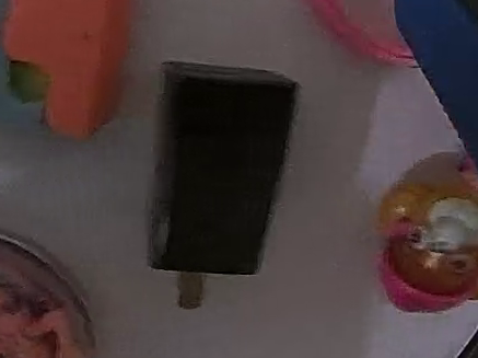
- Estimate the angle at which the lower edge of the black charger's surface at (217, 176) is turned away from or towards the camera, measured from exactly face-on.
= 15 deg away from the camera
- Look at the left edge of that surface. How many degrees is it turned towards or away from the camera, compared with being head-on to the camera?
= 5 deg towards the camera
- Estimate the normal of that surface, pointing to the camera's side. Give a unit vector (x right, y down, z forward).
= [0.12, 0.25, -0.96]
